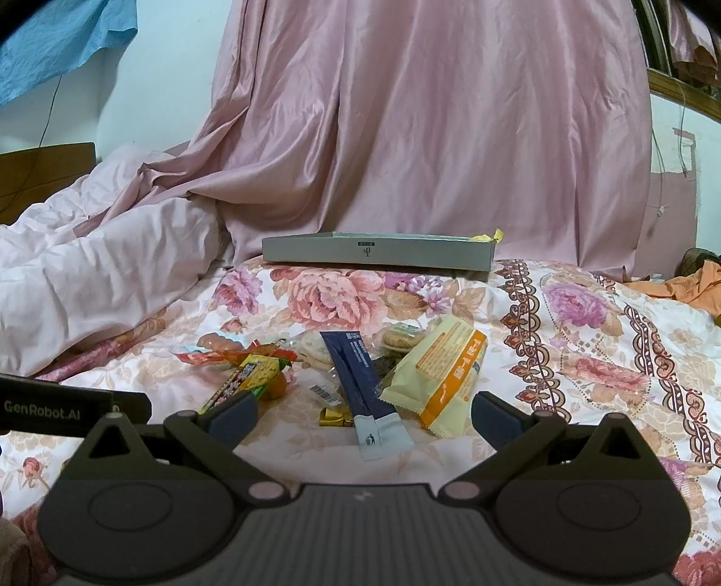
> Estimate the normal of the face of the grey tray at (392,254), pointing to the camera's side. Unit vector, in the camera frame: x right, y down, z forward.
x=-0.36, y=0.34, z=-0.87
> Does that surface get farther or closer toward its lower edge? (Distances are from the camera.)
farther
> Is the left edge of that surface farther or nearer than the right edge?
farther
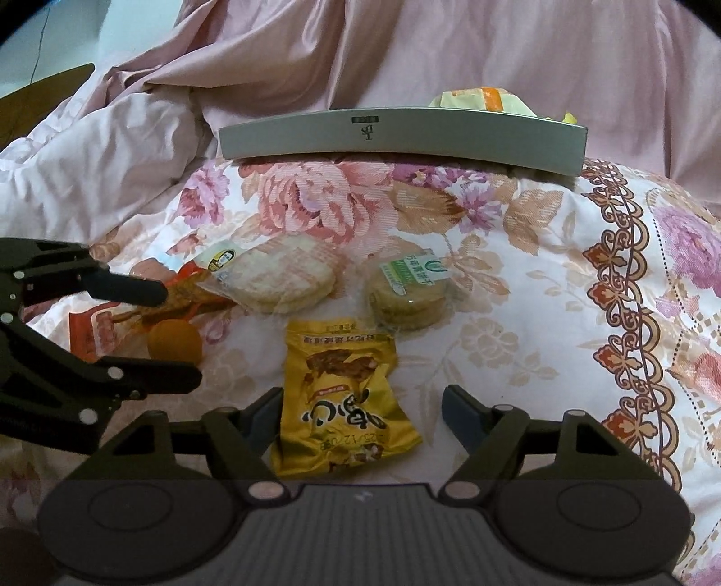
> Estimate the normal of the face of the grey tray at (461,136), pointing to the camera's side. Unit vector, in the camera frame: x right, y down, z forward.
x=-0.43, y=0.61, z=-0.66
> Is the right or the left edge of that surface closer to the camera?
the right edge
